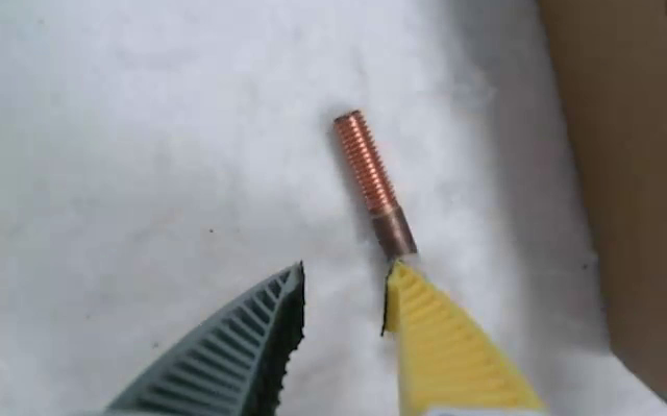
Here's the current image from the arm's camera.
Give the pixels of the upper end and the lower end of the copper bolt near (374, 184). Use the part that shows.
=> (346, 113) and (402, 257)
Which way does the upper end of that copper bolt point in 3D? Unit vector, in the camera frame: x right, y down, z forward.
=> [-0.37, -0.91, -0.18]
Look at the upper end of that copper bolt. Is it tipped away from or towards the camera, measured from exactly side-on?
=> towards
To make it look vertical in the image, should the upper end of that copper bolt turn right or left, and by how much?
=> turn it 21° right
